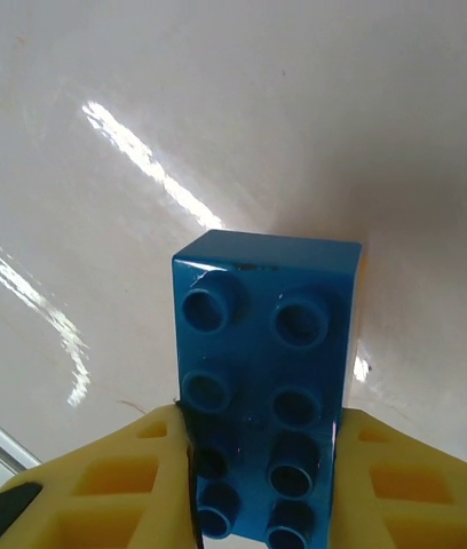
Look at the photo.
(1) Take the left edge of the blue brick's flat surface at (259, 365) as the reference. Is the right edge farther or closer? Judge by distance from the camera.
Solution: closer
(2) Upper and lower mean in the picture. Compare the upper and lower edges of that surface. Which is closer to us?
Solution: upper
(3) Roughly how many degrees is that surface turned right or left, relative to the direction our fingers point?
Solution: 13 degrees left
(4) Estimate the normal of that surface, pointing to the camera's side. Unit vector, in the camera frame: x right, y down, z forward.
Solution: x=-0.28, y=0.29, z=-0.92
